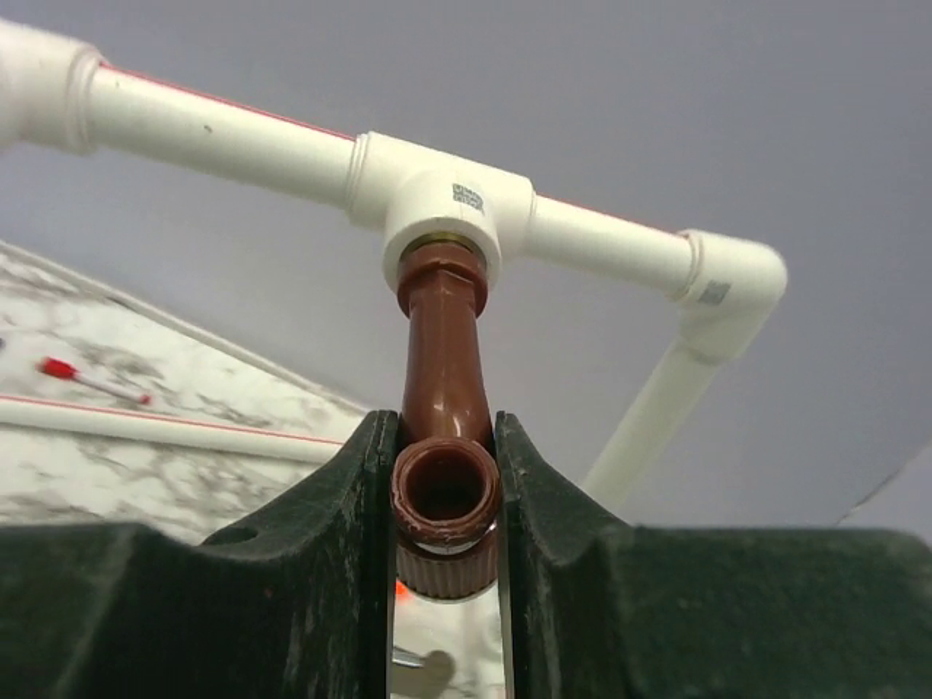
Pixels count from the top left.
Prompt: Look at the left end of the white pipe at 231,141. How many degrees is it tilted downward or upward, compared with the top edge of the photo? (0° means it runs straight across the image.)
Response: 16 deg upward.

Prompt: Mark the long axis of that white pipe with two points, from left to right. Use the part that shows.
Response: 88,100 and 350,176

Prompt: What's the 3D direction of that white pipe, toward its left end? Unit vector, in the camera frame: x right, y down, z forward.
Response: x=-0.93, y=-0.20, z=-0.30

